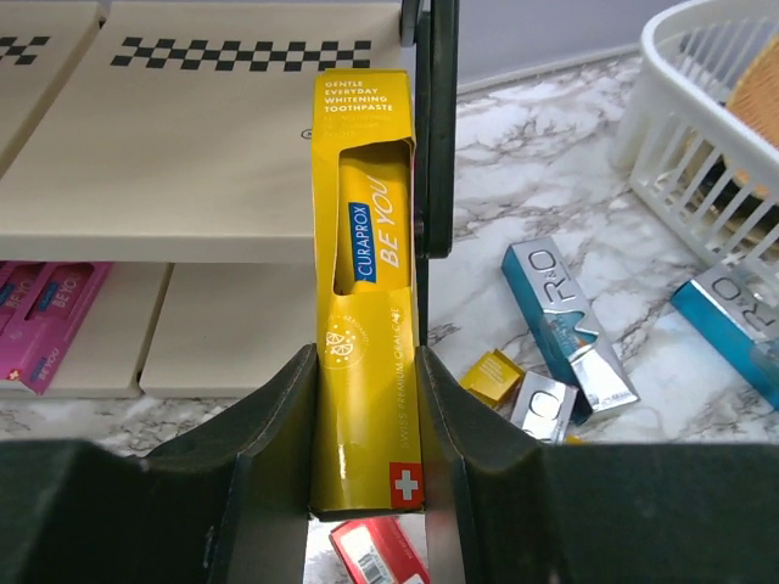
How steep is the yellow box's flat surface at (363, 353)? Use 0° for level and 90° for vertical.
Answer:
7 deg
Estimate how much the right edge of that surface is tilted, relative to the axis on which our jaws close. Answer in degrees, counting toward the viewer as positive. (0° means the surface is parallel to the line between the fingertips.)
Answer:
-2
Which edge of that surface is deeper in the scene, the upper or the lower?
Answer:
upper
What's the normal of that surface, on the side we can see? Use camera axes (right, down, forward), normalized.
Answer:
x=0.02, y=-0.44, z=-0.90
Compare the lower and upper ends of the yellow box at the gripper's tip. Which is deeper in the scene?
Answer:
upper
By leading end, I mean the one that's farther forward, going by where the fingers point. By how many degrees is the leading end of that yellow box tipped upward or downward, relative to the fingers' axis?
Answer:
13 deg up
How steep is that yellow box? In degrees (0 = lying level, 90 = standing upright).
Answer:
5 deg
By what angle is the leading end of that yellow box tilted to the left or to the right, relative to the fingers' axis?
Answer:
2 deg left
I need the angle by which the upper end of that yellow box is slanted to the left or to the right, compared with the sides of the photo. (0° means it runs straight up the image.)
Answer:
0 deg
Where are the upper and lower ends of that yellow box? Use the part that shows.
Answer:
(364, 70) and (365, 514)
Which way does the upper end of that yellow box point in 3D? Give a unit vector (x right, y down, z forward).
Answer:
x=-0.03, y=-0.89, z=0.46
